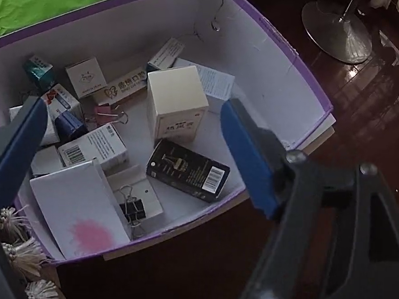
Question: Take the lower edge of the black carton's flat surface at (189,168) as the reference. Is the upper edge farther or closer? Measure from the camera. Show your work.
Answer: Normal (right, down, forward): [0.17, -0.32, -0.93]
Result: farther

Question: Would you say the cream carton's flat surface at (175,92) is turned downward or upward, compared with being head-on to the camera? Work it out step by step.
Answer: Normal (right, down, forward): [0.18, -0.28, -0.94]
Result: upward

